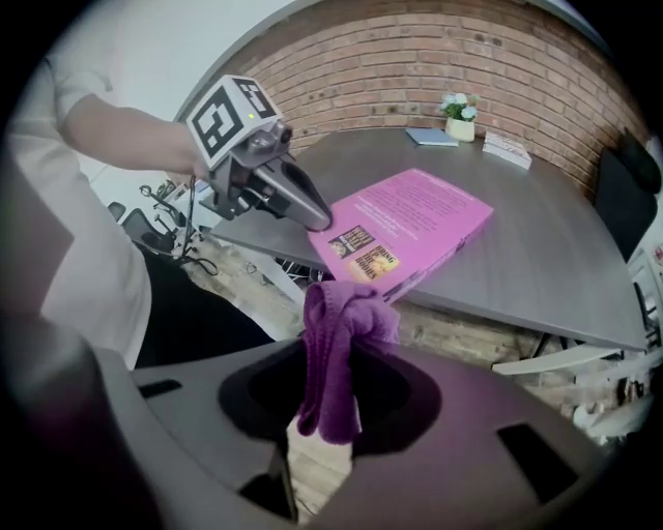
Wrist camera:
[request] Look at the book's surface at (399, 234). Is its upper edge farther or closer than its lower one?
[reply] farther
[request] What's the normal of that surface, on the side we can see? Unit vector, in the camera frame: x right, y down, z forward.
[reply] x=-0.22, y=-0.55, z=-0.81
